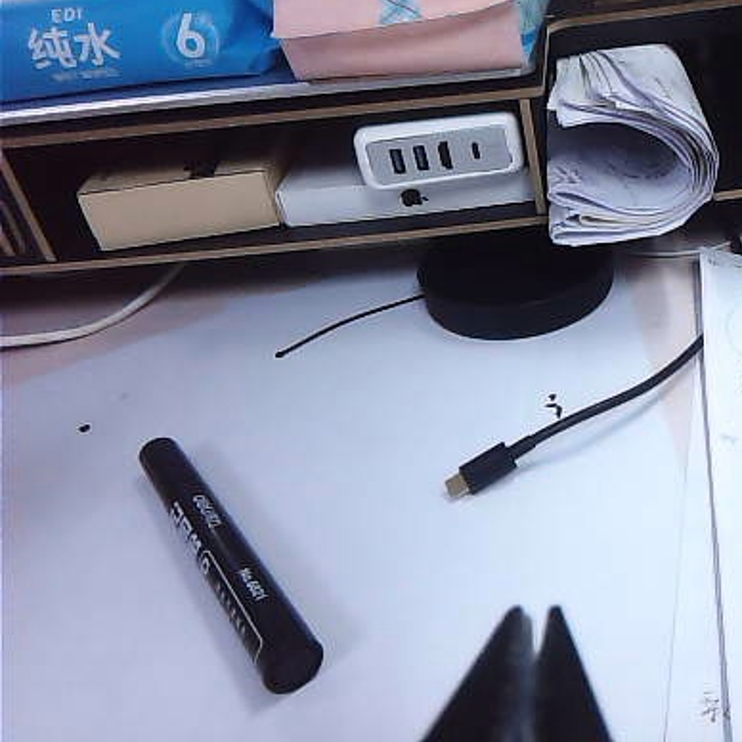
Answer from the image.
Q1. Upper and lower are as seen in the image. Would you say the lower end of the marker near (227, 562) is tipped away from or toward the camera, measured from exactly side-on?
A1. toward

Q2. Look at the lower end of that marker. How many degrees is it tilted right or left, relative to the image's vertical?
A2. right by 33 degrees

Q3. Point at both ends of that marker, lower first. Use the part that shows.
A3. (304, 683) and (150, 441)

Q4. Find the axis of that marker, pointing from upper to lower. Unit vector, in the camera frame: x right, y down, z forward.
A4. x=0.44, y=0.39, z=-0.81

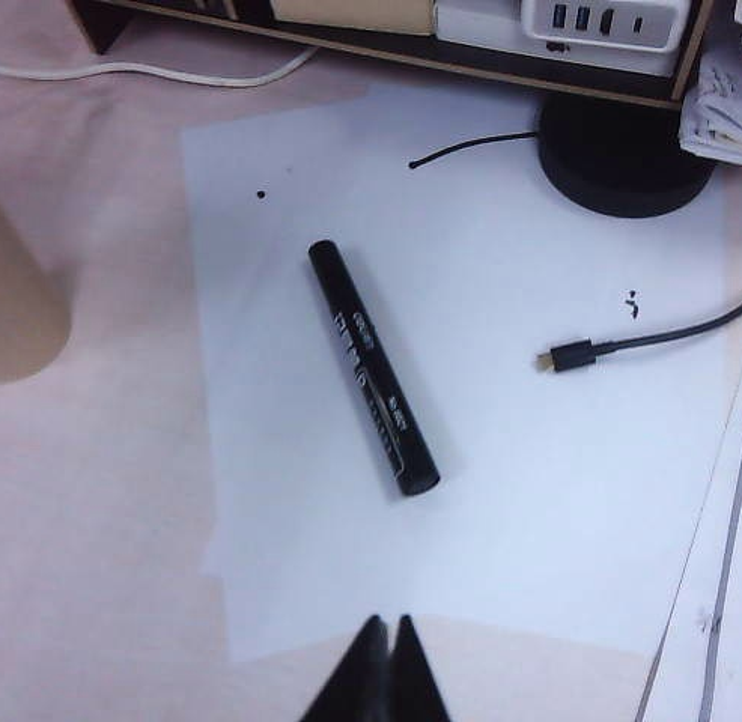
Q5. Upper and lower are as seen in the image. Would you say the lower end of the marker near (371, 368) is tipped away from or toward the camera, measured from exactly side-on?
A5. toward

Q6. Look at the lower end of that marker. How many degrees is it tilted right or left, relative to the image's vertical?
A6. right by 23 degrees

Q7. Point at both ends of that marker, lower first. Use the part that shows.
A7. (422, 492) and (318, 241)

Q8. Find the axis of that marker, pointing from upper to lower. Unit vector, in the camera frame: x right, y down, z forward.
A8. x=0.33, y=0.79, z=-0.52

